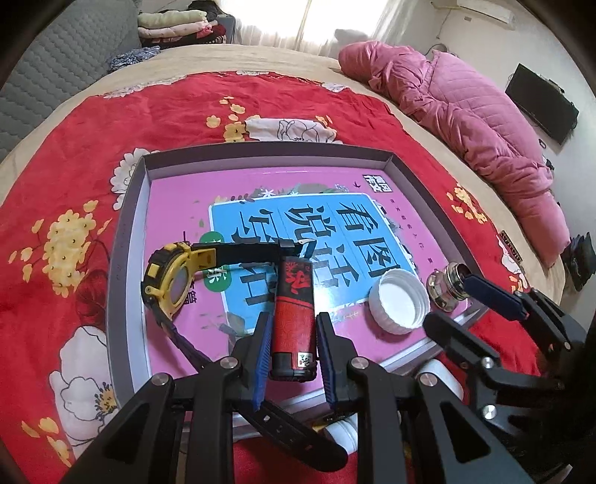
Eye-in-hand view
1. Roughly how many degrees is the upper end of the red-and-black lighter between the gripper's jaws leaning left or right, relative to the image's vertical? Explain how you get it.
Ends: upper [296, 256]; lower [291, 381]
Result: Right by 2 degrees.
